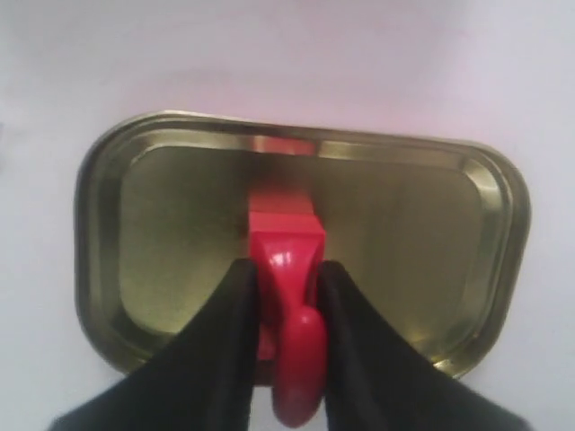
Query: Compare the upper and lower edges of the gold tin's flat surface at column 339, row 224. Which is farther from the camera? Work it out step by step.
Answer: Normal (right, down, forward): x=0.12, y=0.27, z=-0.96
Result: the lower edge
